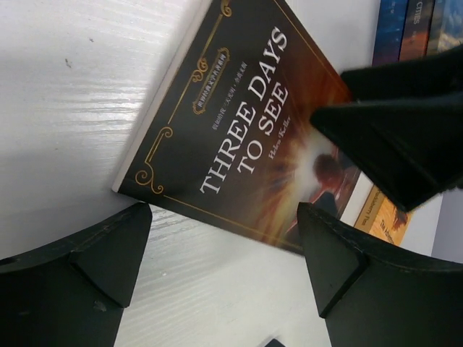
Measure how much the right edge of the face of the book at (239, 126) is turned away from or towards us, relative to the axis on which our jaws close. 39° away from us.
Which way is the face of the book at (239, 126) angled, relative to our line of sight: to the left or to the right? To the right.
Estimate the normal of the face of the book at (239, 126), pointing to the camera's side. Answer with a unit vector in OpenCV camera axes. x=0.63, y=0.20, z=-0.75
